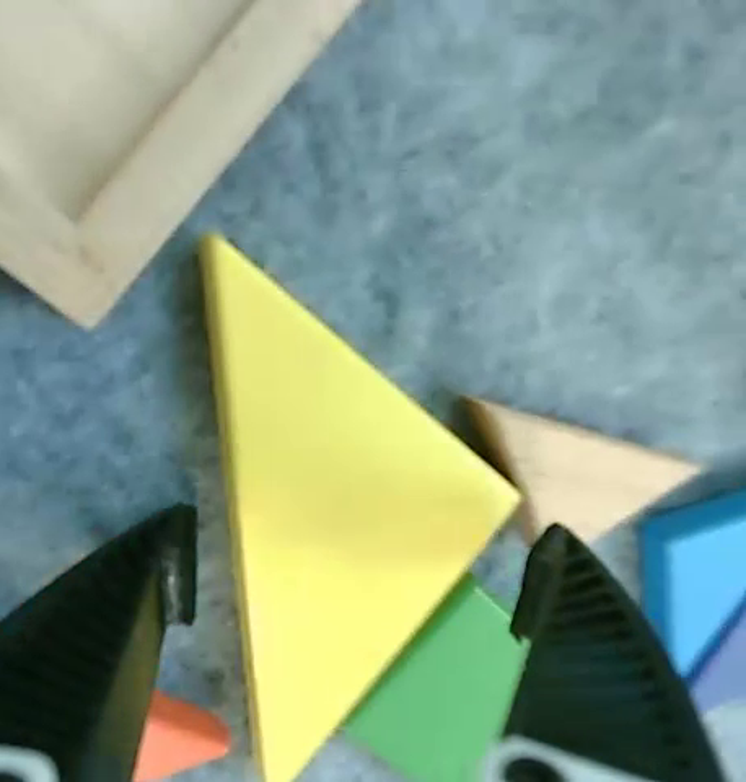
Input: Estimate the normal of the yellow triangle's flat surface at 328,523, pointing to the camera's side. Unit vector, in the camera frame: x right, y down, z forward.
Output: x=0.43, y=0.26, z=-0.87
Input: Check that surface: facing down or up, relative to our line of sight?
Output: down
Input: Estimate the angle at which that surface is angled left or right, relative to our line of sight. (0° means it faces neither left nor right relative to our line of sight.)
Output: 24 degrees right
